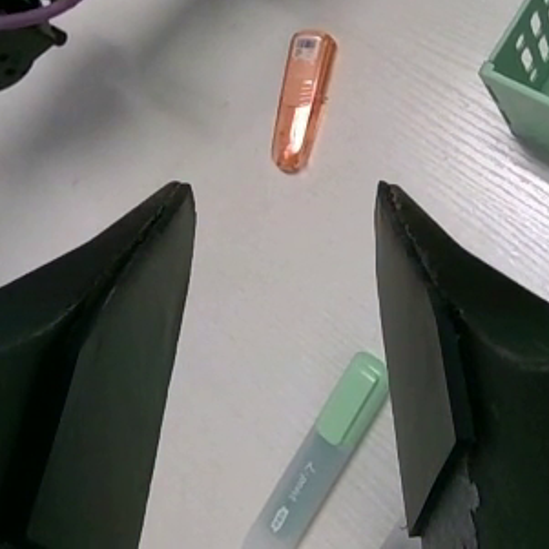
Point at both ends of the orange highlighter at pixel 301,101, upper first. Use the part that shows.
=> 316,30 and 286,172
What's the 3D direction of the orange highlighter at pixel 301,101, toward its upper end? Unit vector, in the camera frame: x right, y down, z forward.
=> x=0.20, y=-0.98, z=-0.08
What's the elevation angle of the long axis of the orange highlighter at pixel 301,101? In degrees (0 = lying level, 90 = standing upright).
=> 5 deg
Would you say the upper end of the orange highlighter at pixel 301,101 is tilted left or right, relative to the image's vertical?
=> right
